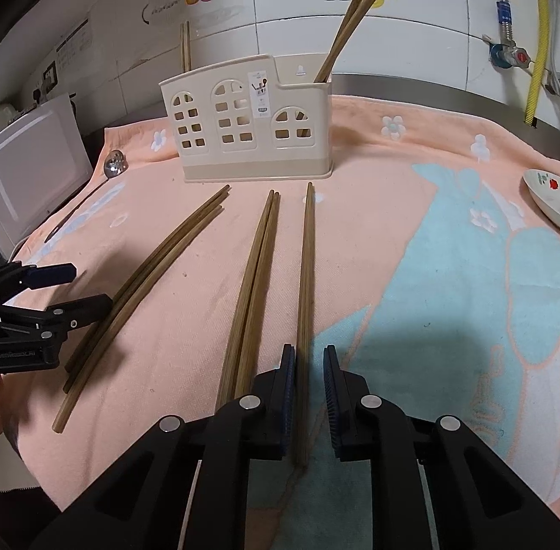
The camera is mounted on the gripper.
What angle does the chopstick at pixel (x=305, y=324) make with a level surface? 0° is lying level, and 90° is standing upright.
1 degree
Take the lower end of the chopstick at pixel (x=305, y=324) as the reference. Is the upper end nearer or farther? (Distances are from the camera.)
farther
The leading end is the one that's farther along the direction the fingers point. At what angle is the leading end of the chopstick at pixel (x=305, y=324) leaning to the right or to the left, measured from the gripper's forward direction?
2 degrees right
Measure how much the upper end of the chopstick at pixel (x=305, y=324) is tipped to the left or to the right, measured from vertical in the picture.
2 degrees right
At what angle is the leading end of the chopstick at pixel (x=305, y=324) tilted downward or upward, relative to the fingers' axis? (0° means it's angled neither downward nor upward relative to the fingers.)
34 degrees up
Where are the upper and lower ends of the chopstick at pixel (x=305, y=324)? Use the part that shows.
(x=311, y=182) and (x=299, y=466)
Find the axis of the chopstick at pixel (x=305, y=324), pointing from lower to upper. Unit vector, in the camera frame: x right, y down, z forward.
(0.10, -0.72, 0.68)
